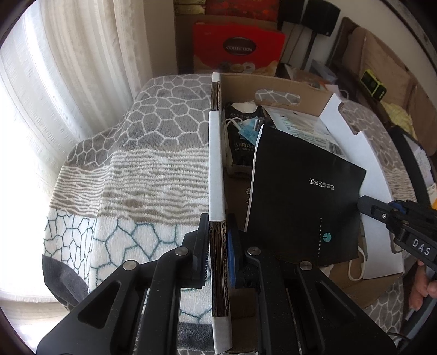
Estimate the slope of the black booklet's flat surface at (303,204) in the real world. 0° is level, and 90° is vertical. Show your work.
Normal (right, down, forward): (0.15, -0.26, -0.96)
Up: (0.04, -0.48, -0.88)
Result: 15 degrees
